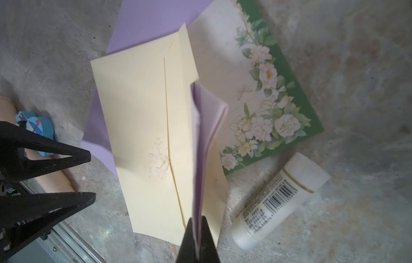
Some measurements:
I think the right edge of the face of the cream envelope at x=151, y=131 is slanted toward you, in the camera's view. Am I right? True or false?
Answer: True
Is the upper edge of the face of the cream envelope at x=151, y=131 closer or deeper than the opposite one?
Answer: Closer
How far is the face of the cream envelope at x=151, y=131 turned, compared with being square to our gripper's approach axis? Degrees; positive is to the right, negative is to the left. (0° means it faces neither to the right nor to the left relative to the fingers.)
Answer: -26
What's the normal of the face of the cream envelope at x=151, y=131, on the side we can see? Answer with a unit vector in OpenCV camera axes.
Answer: (-0.35, 0.17, -0.92)
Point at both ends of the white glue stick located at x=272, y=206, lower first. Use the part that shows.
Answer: x=232, y=247 and x=315, y=163
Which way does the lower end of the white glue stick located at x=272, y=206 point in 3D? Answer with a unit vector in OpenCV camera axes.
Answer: (-0.53, 0.81, 0.25)
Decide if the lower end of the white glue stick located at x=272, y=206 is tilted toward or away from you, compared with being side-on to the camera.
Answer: Away
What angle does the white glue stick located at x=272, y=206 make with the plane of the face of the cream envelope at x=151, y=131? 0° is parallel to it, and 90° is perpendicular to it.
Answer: 5 deg
